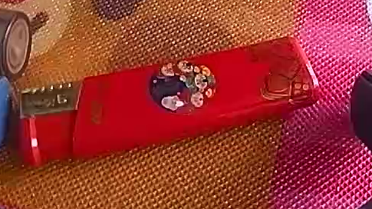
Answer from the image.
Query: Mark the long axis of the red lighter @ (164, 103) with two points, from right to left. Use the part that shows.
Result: (312, 66) and (14, 134)
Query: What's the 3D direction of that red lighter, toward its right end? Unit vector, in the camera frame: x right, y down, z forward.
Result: (0.96, -0.23, 0.13)
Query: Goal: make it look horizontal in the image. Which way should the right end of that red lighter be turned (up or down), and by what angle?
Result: Turn it down by 13°.
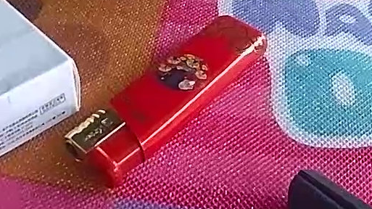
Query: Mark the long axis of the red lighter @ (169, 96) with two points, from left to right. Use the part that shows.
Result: (85, 168) and (252, 22)
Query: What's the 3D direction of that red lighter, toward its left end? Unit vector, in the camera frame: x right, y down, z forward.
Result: (-0.61, 0.56, -0.56)
